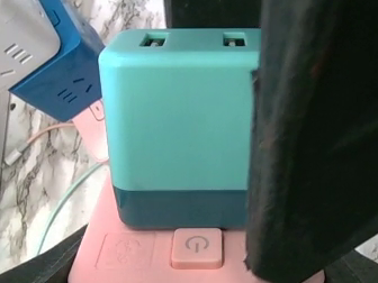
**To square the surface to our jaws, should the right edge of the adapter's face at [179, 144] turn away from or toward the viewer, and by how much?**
Turn it 1 deg toward the viewer

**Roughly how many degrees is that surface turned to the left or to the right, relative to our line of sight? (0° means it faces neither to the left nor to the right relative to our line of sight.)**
5 deg left

